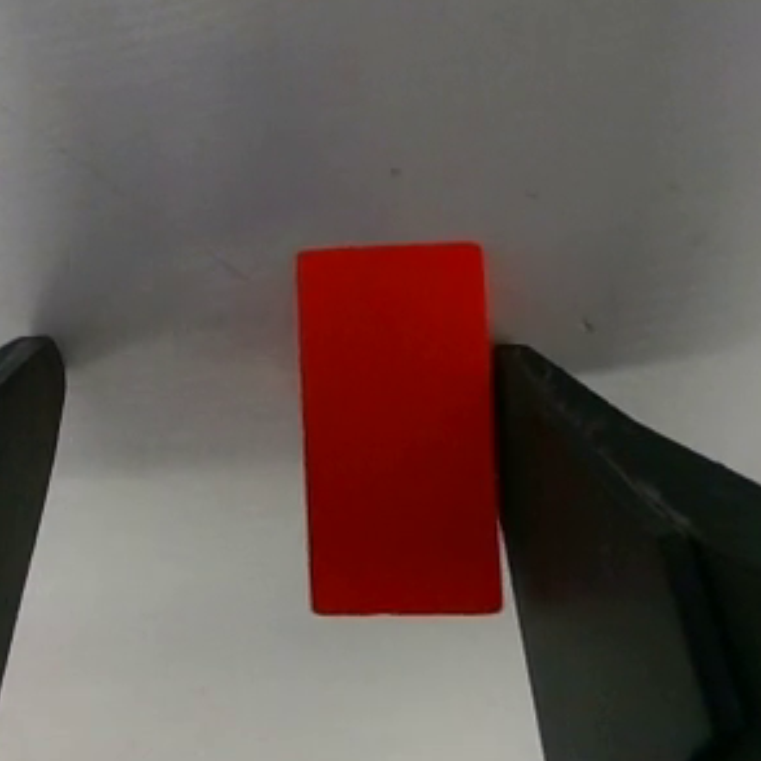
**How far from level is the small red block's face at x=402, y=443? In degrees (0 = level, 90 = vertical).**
35°

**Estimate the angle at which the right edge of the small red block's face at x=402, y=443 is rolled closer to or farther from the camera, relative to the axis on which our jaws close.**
closer to the camera by 6°

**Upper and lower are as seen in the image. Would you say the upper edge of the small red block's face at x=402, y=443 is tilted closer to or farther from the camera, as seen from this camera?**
closer to the camera

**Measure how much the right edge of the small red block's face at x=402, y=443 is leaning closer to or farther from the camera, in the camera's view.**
closer to the camera by 1°

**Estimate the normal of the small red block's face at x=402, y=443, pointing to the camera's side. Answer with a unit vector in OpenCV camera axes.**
x=-0.04, y=0.18, z=-0.98

